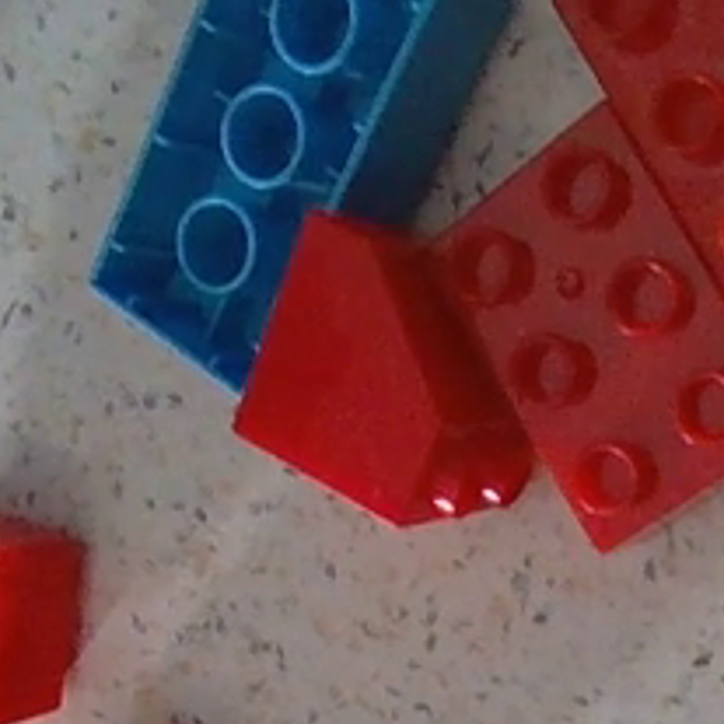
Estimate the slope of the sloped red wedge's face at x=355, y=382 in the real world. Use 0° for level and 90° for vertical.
1°
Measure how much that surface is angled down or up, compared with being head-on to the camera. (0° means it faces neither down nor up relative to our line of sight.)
Down by 1°
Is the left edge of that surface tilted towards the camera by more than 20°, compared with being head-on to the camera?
No
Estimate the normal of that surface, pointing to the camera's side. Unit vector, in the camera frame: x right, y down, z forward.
[-0.48, -0.01, -0.88]
